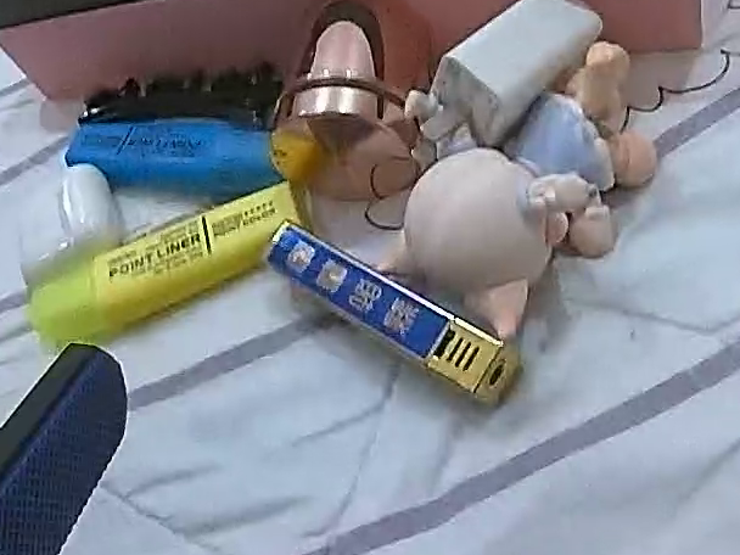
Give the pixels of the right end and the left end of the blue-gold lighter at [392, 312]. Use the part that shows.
[513, 384] and [273, 236]

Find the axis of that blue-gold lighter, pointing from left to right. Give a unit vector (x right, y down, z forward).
(0.72, 0.44, -0.54)

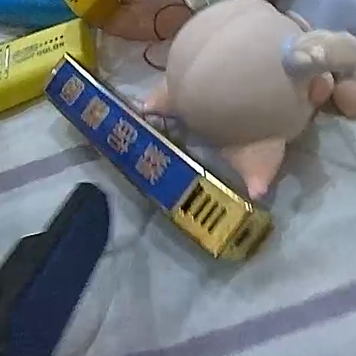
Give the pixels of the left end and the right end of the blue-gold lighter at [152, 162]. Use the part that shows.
[55, 67] and [254, 251]

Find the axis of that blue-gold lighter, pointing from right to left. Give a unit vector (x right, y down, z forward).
(-0.66, -0.59, 0.47)

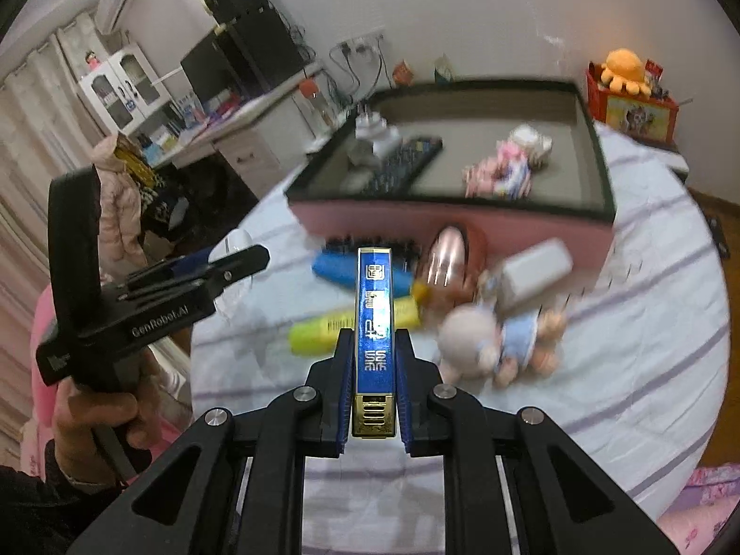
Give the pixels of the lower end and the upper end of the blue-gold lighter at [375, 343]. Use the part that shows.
[374, 437] and [376, 248]

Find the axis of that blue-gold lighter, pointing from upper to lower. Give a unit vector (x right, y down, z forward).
(-0.02, 0.88, -0.47)

